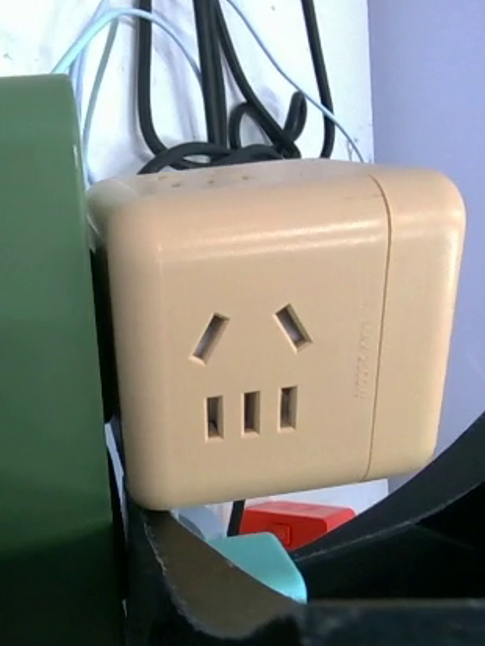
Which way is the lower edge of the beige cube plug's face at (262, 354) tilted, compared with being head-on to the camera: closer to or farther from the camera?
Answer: Farther from the camera
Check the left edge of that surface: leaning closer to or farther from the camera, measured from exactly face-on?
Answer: Closer to the camera
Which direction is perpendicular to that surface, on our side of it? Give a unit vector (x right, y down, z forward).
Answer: (0.29, 0.30, -0.91)
